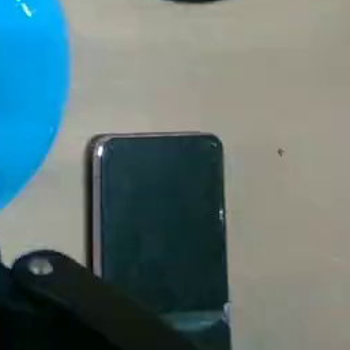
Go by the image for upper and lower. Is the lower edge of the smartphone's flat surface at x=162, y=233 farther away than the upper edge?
Yes

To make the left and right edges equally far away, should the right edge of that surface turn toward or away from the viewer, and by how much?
Turn it 43° toward the viewer

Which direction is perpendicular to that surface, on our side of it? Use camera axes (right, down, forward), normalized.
(0.69, 0.12, -0.71)

